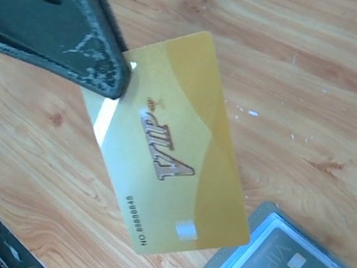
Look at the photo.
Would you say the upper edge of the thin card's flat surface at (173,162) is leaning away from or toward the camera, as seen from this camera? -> toward
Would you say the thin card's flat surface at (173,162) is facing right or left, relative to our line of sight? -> left
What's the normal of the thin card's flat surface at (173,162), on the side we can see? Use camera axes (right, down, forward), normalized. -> x=-0.22, y=0.26, z=-0.94
